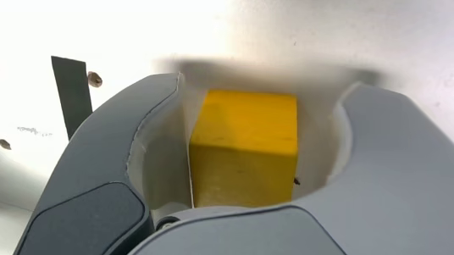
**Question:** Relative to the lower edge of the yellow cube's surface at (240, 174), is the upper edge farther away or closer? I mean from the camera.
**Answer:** Closer.

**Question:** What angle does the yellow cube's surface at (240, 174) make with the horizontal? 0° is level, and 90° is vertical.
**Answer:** 5°.

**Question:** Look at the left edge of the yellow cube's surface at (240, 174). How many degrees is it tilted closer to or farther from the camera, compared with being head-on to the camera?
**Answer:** Farther from the camera by 8°.

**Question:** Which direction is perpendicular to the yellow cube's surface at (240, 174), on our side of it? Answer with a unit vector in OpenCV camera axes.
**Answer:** [-0.13, 0.54, -0.83]

